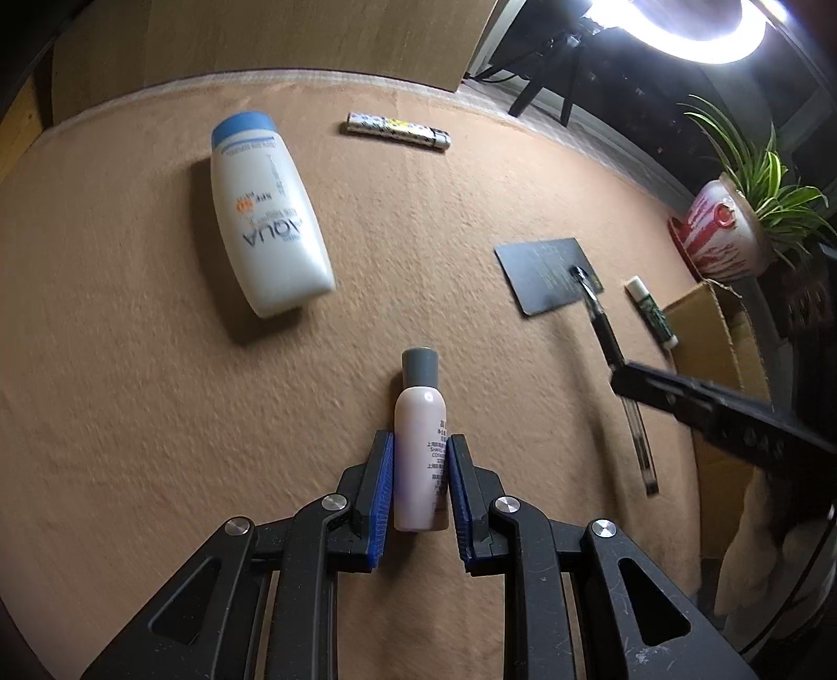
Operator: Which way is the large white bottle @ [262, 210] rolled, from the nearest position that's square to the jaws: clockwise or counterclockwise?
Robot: Counterclockwise.
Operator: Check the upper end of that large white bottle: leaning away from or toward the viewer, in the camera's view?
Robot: Away from the viewer.
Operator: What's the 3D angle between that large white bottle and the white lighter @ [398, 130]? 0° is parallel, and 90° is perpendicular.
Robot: 66 degrees.
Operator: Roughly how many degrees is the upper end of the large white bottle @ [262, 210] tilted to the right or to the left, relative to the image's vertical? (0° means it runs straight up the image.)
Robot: To the left by 14 degrees.
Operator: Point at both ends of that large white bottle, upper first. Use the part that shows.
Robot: [241, 111] and [292, 309]
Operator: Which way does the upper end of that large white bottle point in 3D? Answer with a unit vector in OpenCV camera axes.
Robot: [-0.41, -0.90, 0.15]
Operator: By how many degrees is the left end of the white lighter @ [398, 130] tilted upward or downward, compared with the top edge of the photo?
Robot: Upward by 12 degrees.
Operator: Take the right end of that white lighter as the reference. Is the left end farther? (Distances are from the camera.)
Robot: Nope.
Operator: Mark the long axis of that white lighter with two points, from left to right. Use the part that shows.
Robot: [346, 120] and [450, 143]
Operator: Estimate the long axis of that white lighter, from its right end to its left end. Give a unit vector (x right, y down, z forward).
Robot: [-0.95, -0.08, -0.32]
